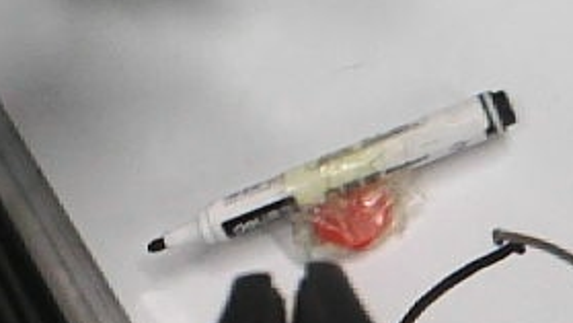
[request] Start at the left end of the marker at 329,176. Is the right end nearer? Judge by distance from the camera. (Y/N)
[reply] Y
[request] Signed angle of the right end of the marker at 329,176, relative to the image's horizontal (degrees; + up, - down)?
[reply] 22
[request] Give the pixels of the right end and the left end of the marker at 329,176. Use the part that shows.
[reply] 510,105 and 148,249
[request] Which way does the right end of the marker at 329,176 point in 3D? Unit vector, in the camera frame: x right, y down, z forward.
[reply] x=0.91, y=-0.37, z=-0.18
